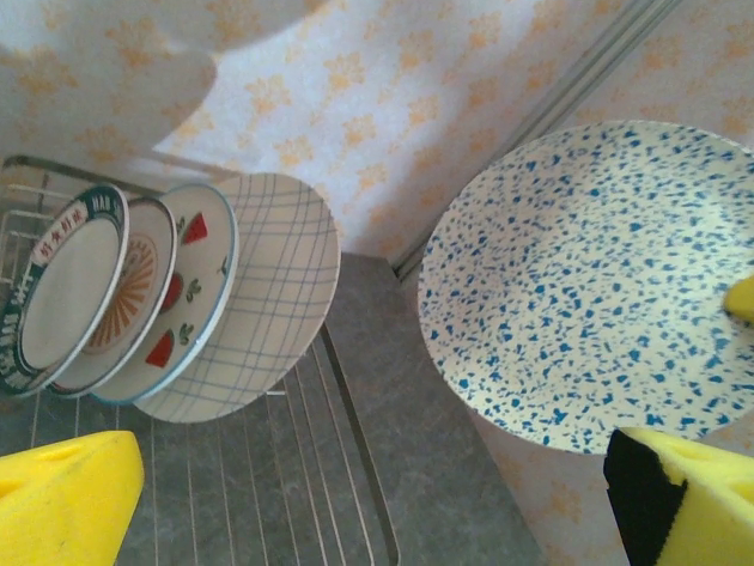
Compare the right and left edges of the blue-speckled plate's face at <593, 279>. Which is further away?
the left edge

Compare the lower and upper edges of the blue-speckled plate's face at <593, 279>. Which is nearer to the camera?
the lower edge

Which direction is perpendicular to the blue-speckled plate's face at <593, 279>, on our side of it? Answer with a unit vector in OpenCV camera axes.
(-0.51, -0.41, -0.76)

